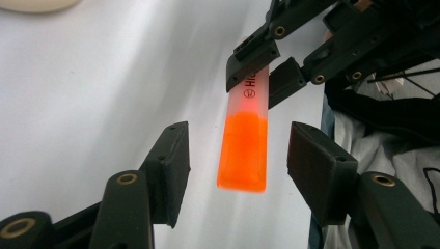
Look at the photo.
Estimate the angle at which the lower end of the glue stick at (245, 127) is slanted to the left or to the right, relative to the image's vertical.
6° to the left.
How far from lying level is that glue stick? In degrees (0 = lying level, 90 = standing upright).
11°.
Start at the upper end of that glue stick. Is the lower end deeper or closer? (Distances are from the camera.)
Closer.
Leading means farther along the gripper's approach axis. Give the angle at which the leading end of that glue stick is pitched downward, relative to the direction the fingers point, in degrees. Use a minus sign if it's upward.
-45
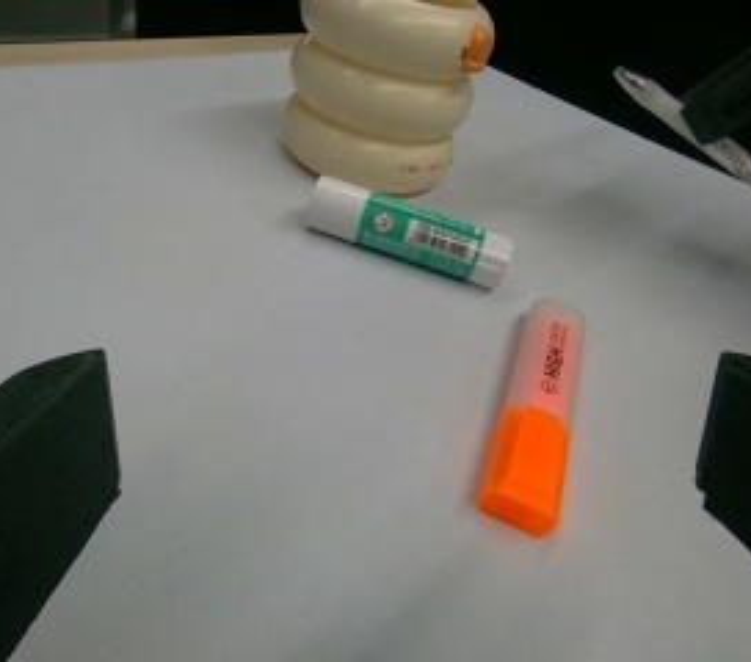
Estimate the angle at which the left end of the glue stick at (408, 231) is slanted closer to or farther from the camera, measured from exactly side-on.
2° farther from the camera.
